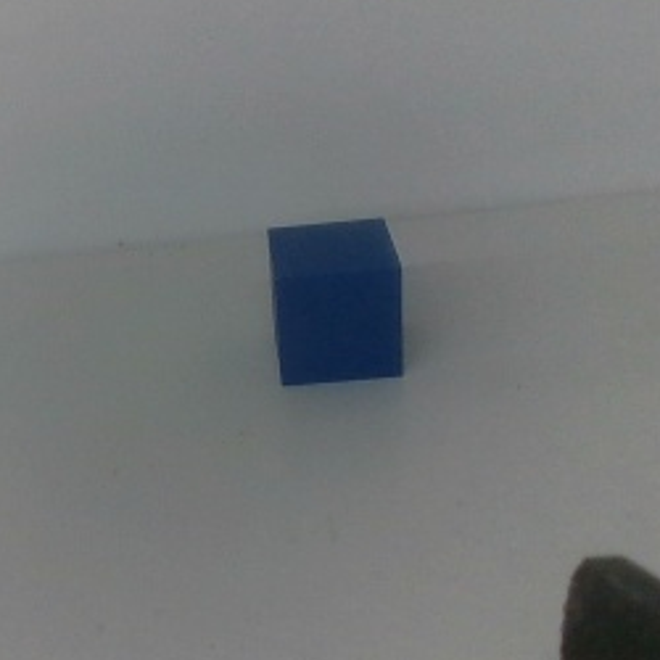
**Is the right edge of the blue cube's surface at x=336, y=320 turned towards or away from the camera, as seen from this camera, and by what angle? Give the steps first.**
Normal (right, down, forward): x=0.06, y=0.61, z=-0.79
Result: away by 4°

